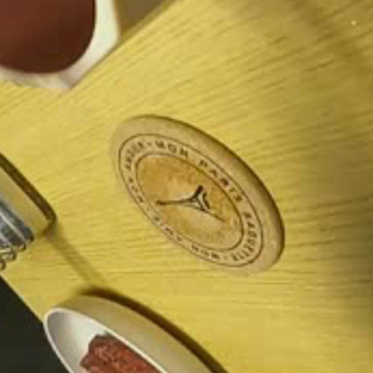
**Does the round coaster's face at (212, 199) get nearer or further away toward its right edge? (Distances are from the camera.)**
nearer

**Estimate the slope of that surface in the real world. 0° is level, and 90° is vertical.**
2°

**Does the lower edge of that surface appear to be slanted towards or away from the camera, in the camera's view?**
away

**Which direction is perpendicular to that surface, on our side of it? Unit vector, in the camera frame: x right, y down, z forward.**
x=-0.60, y=0.62, z=-0.50

